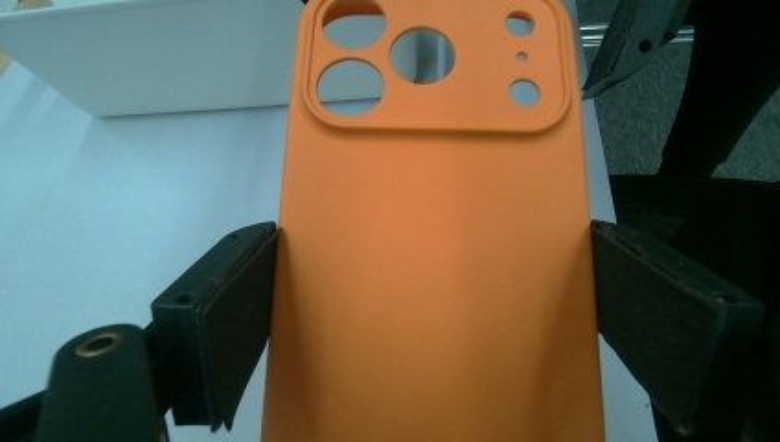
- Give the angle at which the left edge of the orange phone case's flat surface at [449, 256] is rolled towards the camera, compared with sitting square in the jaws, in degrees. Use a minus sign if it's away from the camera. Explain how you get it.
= Normal (right, down, forward): x=-0.01, y=-0.20, z=-0.98
Line between the fingertips: x=1.00, y=0.00, z=0.00
Result: 0
